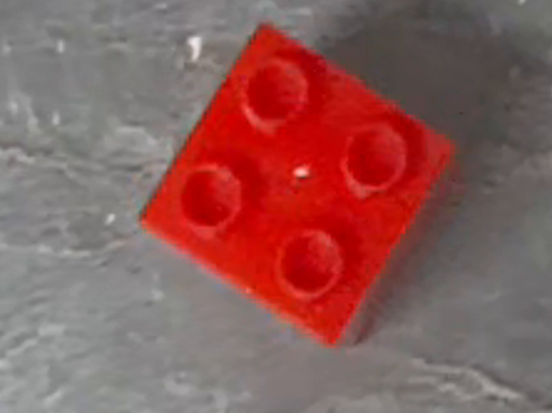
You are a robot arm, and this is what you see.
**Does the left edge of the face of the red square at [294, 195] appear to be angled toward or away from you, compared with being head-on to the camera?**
away

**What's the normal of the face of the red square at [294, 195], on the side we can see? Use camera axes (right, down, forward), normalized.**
(-0.15, -0.06, -0.99)

